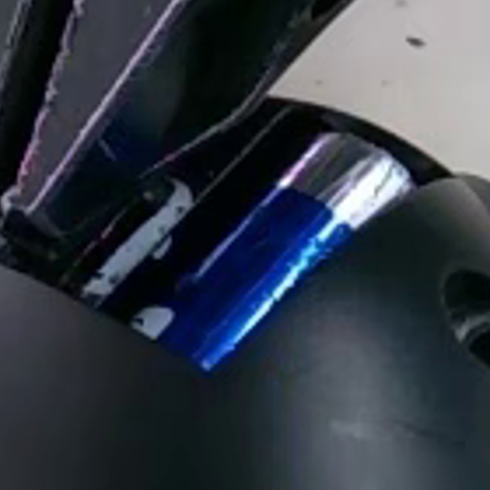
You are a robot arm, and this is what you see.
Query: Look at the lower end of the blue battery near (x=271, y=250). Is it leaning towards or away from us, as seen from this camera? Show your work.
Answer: Ends: lower (x=166, y=357); upper (x=378, y=139)
Axis, upper to lower (right, down, forward): [-0.62, 0.63, -0.47]
Result: Towards.
